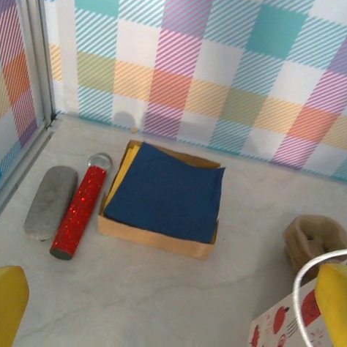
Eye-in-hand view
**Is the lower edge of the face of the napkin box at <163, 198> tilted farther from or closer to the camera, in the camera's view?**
closer

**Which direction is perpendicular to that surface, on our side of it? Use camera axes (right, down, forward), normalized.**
[0.18, -0.65, -0.73]

